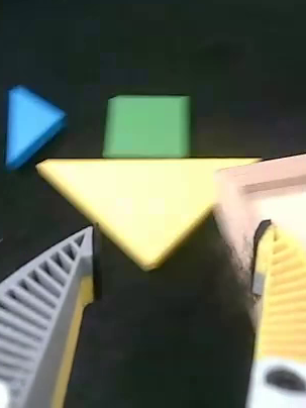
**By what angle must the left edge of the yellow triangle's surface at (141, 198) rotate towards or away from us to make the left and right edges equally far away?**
turn it 5 degrees towards us

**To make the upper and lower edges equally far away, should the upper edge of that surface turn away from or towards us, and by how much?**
turn it 25 degrees towards us

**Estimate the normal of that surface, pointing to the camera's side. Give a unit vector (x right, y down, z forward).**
x=-0.05, y=-0.41, z=-0.91

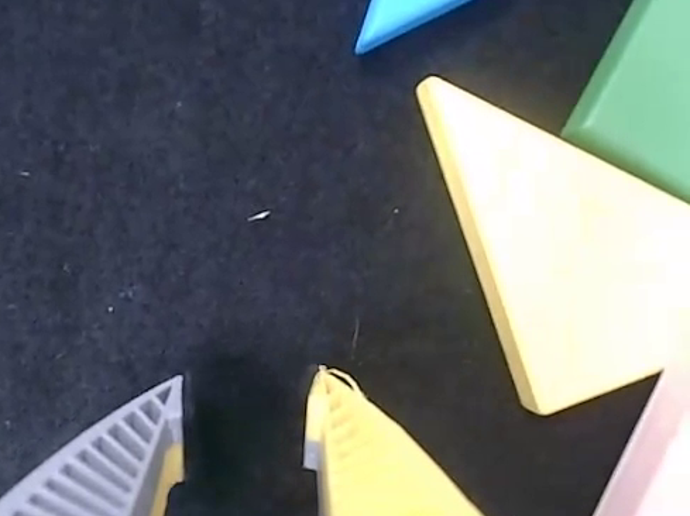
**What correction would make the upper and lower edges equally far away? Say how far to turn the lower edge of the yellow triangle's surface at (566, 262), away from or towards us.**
0 degrees

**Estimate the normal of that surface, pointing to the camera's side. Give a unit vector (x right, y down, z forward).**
x=0.16, y=-0.01, z=-0.99

